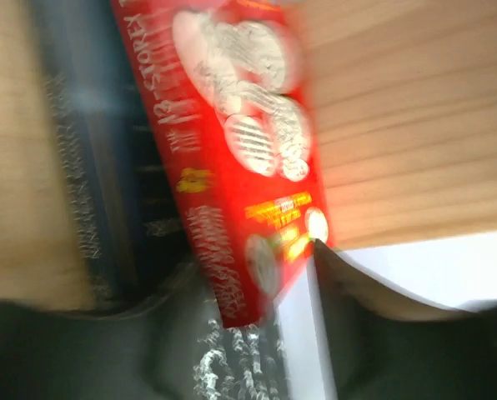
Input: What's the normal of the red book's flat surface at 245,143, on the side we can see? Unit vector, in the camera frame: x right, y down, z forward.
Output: x=0.82, y=-0.26, z=-0.52
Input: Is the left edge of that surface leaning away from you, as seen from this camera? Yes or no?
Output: No.
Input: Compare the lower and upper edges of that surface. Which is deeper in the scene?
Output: The upper edge.
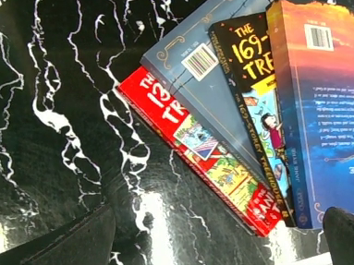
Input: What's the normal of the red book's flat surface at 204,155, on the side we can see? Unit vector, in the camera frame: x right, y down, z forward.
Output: x=0.17, y=-0.14, z=-0.98
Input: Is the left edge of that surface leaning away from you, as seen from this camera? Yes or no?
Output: No.
